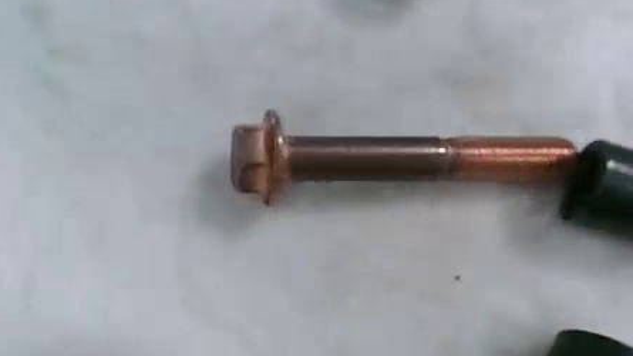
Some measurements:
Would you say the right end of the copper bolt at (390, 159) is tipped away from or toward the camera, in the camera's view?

Away from the camera

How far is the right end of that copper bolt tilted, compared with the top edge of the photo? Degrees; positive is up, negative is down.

0

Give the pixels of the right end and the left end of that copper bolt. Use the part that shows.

(576, 157) and (231, 160)

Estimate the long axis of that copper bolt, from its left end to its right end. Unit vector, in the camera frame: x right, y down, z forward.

(0.98, 0.01, 0.20)

